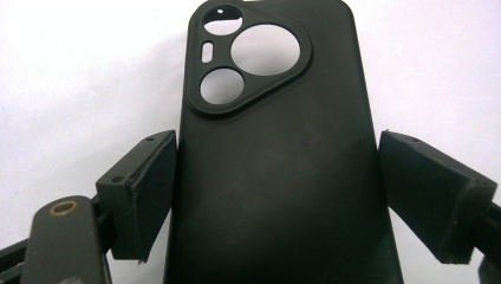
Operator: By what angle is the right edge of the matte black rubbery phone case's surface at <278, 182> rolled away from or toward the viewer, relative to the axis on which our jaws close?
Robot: Toward by 5°
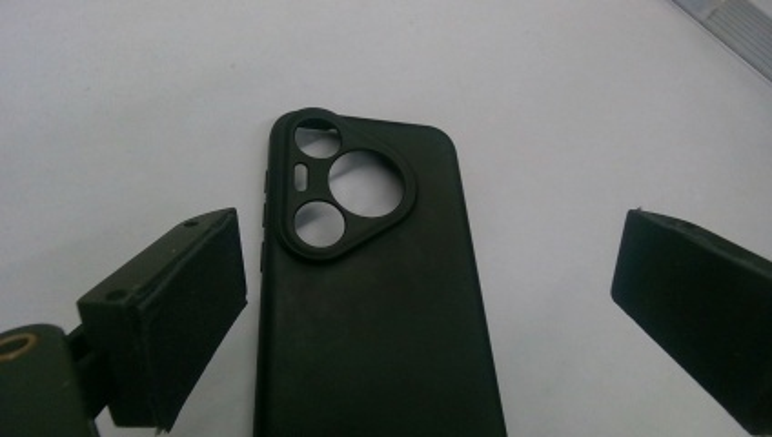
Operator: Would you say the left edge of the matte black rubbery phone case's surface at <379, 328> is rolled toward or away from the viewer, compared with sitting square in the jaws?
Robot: Toward
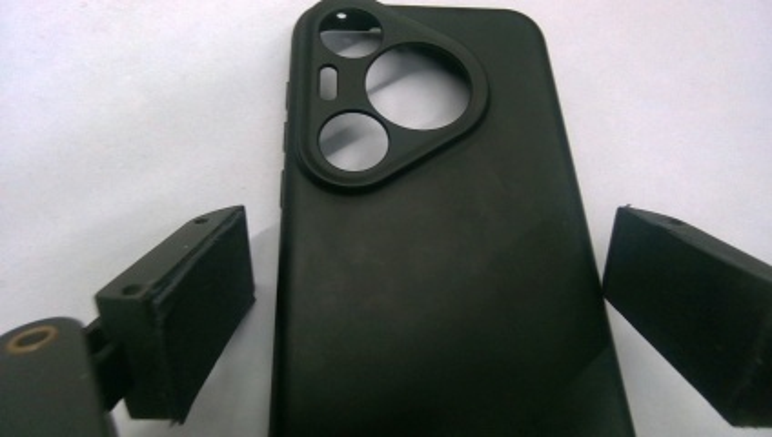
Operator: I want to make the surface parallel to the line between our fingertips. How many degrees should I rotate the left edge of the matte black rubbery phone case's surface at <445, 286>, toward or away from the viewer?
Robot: Turn it away from the viewer by 3°
